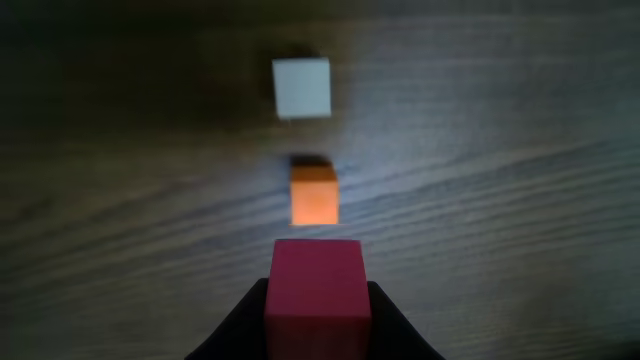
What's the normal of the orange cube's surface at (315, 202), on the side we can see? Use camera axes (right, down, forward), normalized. (0.07, 0.34, -0.94)
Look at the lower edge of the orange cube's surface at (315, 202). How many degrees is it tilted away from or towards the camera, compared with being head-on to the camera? away by 24°
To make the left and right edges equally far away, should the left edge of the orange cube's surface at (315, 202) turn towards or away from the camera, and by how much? turn it away from the camera by 3°
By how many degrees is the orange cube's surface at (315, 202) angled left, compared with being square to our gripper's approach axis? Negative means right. -6
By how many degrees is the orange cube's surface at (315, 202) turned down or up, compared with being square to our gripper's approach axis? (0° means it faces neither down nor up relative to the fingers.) up by 6°
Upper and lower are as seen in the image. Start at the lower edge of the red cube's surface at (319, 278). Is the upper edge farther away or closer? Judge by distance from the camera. farther away
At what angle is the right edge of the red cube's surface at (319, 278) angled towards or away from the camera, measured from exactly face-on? away by 5°
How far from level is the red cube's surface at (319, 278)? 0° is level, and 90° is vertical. 72°
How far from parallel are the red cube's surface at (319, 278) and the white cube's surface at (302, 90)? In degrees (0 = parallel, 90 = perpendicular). 74°
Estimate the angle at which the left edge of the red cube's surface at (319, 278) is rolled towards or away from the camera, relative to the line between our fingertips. towards by 5°
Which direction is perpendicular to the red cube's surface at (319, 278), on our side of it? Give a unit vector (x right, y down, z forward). (0.07, -0.78, -0.63)
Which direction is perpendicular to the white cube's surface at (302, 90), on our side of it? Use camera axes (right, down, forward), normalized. (0.06, 0.40, -0.92)
